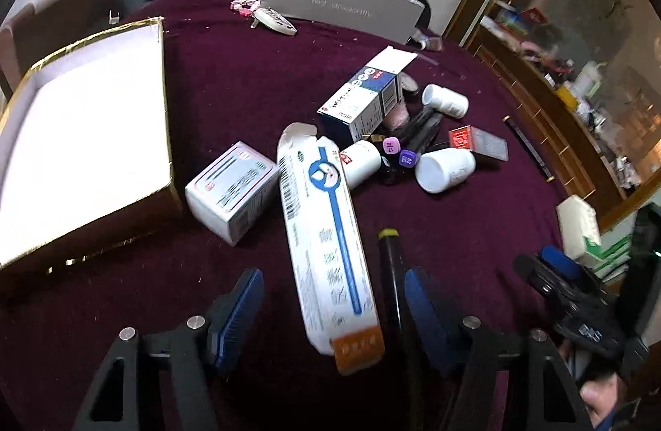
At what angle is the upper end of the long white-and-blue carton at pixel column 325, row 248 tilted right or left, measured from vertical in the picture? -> 12 degrees left
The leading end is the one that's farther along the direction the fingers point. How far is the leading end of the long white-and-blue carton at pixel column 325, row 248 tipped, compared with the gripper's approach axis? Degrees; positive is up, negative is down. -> 59
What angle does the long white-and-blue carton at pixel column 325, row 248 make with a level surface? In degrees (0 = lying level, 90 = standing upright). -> 11 degrees
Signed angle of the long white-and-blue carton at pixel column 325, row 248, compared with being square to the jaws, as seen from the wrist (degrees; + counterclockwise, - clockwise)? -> 14
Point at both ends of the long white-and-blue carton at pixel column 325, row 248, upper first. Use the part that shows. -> column 300, row 121 and column 352, row 374
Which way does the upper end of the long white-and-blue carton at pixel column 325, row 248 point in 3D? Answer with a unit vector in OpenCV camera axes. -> (-0.20, -0.95, 0.23)
